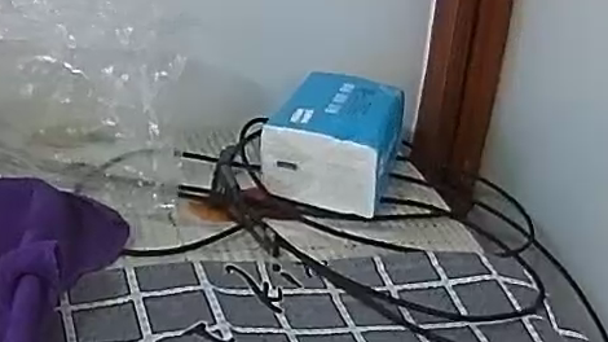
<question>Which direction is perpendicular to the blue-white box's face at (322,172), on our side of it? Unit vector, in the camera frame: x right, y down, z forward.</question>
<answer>(-0.21, 0.31, -0.93)</answer>
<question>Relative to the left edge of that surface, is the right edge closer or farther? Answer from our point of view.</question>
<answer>closer</answer>
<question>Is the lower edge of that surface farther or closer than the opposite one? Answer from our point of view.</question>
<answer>farther</answer>
